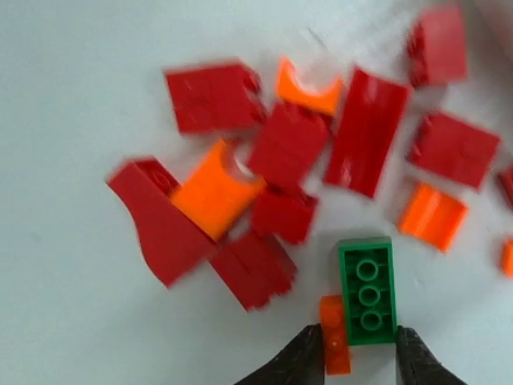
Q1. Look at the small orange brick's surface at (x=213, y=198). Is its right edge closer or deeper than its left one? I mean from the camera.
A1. Closer

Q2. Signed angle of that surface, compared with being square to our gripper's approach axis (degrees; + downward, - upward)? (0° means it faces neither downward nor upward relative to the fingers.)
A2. -35

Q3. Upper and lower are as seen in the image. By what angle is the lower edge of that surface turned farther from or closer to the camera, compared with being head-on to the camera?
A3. 6 degrees farther

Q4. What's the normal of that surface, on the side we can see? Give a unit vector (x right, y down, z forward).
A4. (-0.23, 0.08, -0.97)

